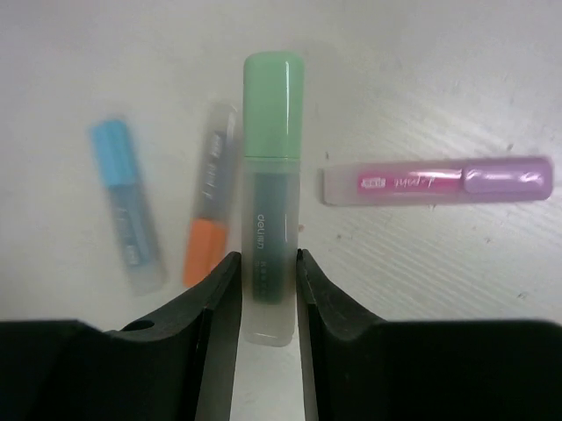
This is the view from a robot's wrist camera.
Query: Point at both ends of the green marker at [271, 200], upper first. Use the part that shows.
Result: [270, 51] and [271, 345]
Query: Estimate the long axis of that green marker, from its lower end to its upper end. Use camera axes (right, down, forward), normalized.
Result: [0.00, -1.00, -0.08]
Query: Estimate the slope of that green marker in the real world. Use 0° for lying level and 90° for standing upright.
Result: 5 degrees
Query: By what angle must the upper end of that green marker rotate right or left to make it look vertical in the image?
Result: 0 degrees
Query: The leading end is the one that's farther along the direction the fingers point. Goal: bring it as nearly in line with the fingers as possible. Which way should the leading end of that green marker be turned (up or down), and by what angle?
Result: turn it 45 degrees down
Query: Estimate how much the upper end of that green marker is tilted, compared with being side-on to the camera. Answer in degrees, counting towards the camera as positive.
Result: 4
